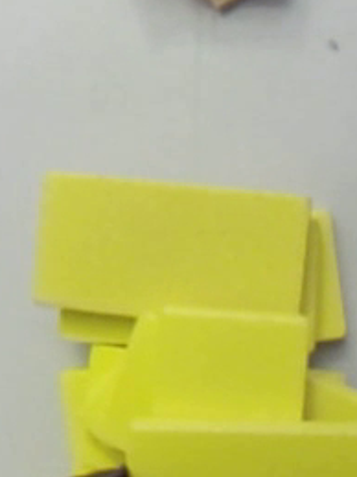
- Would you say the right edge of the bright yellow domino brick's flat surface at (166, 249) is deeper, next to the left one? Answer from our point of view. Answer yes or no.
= no
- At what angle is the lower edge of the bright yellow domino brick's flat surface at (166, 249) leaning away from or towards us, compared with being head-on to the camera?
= towards by 1 deg
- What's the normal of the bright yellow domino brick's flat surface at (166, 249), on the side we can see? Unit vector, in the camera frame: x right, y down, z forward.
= x=-0.17, y=-0.03, z=-0.98
